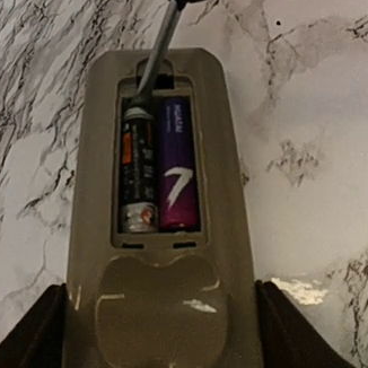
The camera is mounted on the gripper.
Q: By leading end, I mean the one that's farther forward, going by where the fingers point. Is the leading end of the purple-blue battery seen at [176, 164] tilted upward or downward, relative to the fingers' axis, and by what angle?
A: 28 degrees up.
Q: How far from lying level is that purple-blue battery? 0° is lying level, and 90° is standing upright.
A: 3 degrees.
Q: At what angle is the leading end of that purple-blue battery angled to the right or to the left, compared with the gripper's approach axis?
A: 1 degree left.
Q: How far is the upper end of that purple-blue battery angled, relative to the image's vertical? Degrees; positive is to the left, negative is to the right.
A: 3
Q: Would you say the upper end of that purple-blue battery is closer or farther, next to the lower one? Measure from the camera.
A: Farther.
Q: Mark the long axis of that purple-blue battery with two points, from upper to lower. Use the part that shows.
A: [172, 97] and [180, 231]
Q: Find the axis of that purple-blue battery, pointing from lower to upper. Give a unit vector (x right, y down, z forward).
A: (-0.06, -0.90, 0.44)
